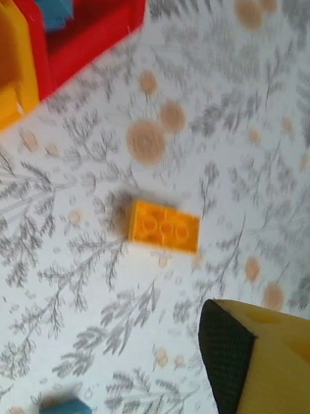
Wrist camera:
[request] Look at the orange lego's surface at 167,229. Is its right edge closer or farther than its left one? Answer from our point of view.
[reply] Farther
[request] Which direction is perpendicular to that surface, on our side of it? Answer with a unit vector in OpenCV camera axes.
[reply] (0.56, -0.07, -0.82)
